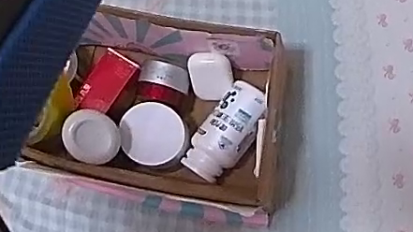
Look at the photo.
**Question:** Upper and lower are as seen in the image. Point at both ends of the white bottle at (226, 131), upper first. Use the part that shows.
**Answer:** (256, 87) and (196, 173)

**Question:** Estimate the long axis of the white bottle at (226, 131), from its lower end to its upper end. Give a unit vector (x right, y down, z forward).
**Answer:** [0.56, -0.83, -0.03]

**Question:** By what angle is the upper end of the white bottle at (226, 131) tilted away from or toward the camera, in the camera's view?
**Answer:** 2 deg toward

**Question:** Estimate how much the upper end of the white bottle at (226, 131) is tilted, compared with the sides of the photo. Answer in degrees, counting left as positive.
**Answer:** -35

